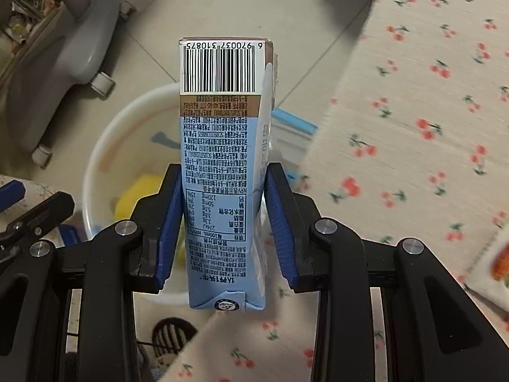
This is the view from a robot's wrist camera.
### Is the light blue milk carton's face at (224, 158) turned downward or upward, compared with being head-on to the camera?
Downward

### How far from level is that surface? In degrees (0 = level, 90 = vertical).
34 degrees

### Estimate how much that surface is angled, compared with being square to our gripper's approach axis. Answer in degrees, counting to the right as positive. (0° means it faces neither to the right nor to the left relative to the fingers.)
-5

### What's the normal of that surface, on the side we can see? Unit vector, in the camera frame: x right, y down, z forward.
x=0.01, y=0.34, z=-0.94

